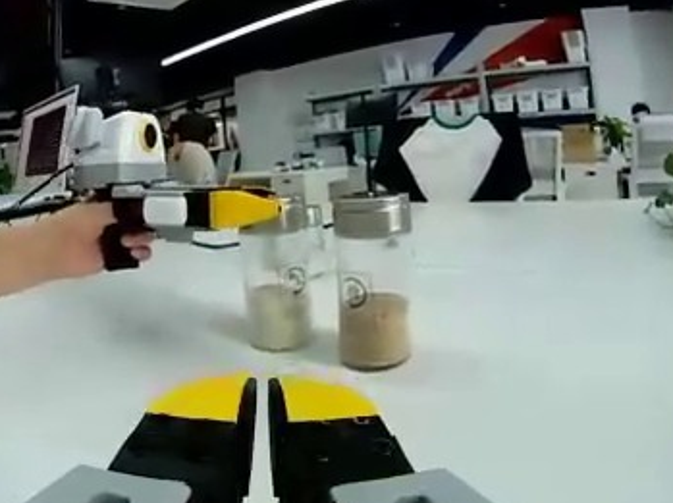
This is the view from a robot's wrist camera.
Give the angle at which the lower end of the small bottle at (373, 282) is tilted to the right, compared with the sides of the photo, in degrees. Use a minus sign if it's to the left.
0
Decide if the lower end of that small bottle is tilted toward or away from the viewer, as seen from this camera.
away from the viewer
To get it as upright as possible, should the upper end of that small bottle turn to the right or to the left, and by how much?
turn it 2° to the left
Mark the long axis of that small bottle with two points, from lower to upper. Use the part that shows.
(371, 369) and (372, 196)
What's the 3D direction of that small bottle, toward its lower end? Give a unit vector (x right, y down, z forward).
[0.03, 0.97, 0.25]
